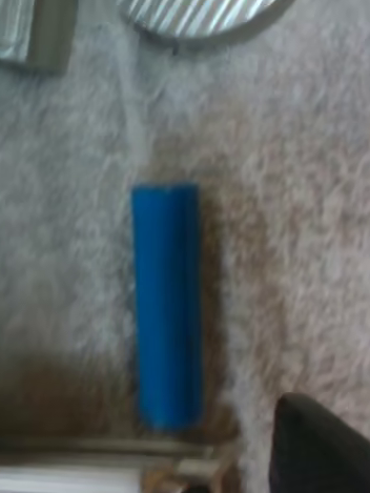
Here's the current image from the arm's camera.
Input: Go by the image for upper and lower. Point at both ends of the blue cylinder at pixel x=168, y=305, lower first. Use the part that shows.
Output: x=173, y=430 and x=163, y=184
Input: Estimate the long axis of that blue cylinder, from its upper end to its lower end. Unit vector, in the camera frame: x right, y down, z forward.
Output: (0.03, 0.99, 0.16)
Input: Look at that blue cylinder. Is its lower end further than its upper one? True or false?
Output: True.
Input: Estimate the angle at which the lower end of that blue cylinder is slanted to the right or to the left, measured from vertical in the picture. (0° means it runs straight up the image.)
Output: 2 deg right.
